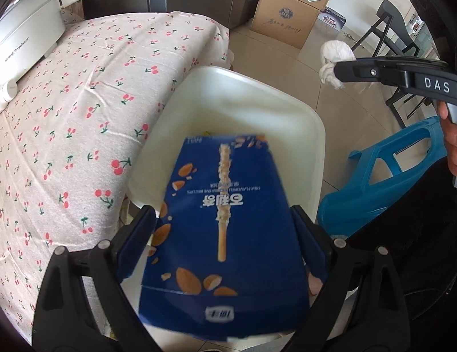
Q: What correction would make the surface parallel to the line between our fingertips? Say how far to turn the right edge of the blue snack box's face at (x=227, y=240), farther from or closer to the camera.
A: Turn it 6° farther from the camera
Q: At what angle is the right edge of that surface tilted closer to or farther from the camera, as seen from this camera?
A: 4° closer to the camera
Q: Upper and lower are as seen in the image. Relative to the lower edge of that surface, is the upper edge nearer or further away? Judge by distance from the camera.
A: Further away
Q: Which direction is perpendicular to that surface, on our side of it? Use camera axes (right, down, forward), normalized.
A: [-0.06, -0.72, -0.70]
